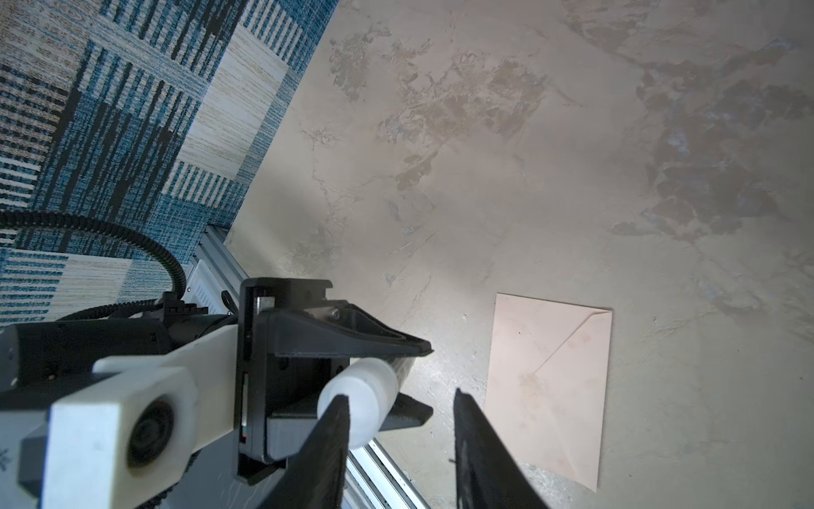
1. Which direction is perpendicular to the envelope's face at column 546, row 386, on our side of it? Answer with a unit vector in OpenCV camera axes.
(-0.45, -0.11, -0.89)
